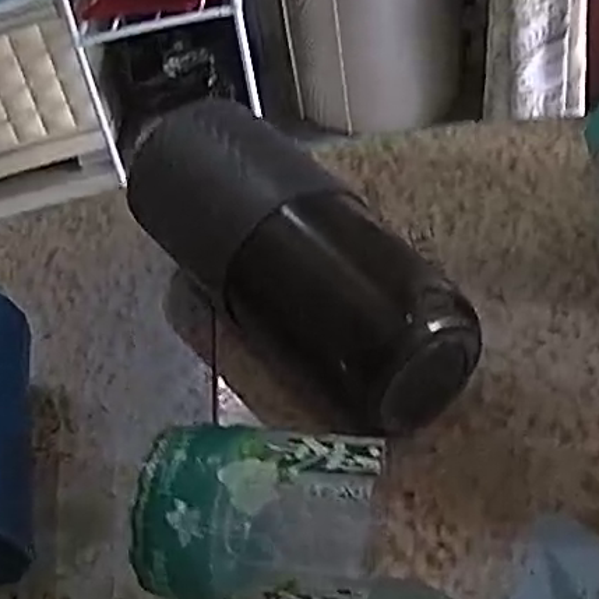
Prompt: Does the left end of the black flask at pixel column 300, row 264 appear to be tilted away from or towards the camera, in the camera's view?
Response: Away.

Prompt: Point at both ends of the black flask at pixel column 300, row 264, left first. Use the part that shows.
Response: column 150, row 128 and column 448, row 404

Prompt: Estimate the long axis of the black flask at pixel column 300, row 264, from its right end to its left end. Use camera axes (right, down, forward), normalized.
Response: x=-0.61, y=-0.60, z=0.53

